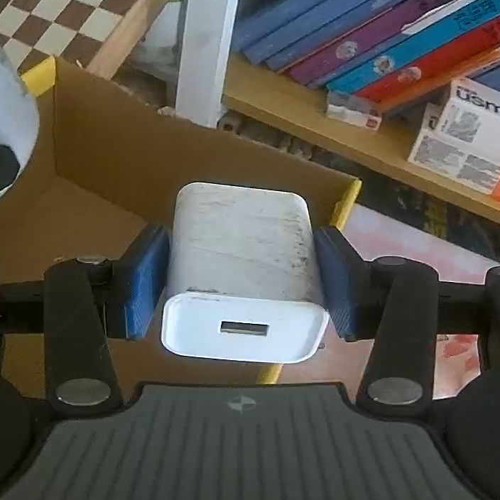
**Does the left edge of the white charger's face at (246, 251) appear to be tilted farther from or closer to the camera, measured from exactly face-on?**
closer

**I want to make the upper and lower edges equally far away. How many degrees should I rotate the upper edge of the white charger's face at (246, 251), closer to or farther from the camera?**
turn it closer to the camera by 46°

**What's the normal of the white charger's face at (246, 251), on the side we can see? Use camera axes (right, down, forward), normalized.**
(0.14, -0.72, -0.69)

